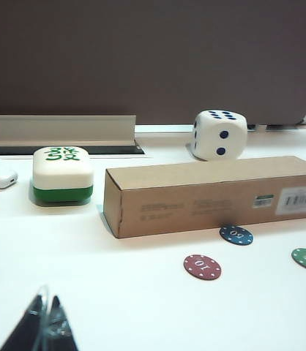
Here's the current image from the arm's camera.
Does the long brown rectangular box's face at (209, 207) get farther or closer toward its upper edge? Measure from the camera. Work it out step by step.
Normal (right, down, forward): (0.40, 0.38, -0.83)
Result: closer
